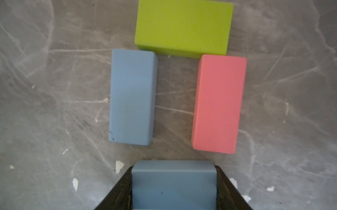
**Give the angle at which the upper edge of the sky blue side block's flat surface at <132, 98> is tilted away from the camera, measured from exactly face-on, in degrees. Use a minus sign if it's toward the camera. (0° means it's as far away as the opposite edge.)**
-2

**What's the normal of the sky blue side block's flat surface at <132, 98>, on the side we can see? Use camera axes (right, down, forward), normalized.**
[-0.07, 0.09, -0.99]

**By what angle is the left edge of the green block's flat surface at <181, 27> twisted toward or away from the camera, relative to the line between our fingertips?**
3 deg away from the camera.

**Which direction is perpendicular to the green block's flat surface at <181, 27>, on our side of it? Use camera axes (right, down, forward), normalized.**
[-0.09, 0.10, -0.99]

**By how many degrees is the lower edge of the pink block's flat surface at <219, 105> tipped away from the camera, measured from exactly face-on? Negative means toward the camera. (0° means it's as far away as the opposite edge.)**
5

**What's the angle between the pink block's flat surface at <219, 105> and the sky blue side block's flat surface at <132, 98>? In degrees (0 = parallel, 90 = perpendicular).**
1 deg.

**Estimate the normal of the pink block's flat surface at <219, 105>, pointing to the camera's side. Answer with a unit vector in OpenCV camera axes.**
[-0.09, 0.09, -0.99]

